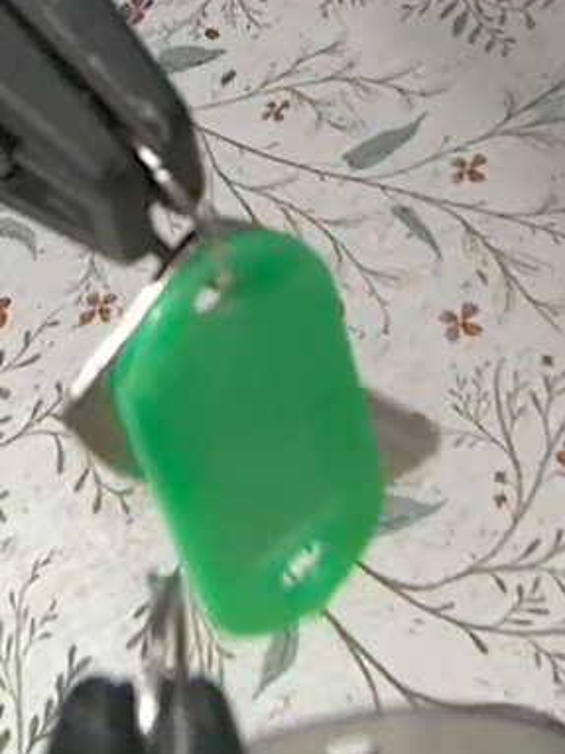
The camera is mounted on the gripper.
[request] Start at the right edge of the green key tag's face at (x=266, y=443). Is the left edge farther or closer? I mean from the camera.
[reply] Closer
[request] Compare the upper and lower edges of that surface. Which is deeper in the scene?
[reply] The lower edge
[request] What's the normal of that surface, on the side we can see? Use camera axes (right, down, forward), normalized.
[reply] [0.47, 0.47, -0.74]
